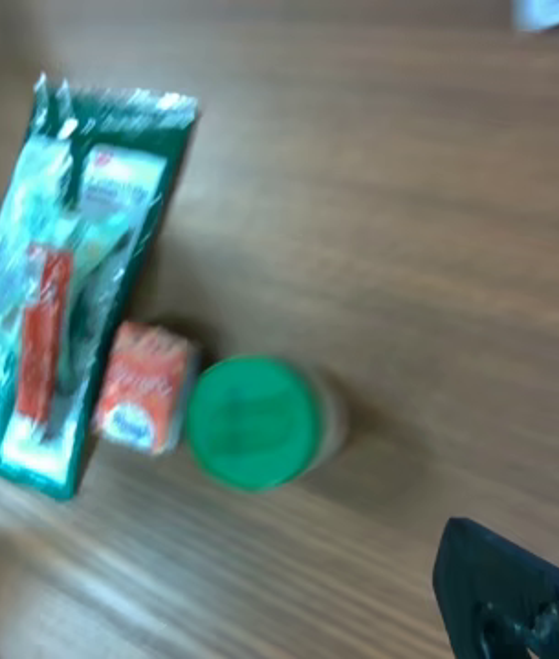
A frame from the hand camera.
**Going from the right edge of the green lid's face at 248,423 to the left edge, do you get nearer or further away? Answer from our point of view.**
Further away

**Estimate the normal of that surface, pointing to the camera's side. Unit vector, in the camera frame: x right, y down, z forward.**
x=-0.27, y=-0.06, z=-0.96

